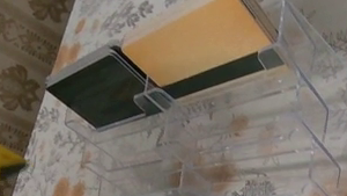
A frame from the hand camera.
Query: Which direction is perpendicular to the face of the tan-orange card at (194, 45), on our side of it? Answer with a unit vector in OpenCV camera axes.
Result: [-0.33, 0.77, -0.55]
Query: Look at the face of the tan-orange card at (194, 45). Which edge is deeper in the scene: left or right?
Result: Left.
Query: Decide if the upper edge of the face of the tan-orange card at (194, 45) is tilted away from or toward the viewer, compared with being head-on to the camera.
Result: Toward.
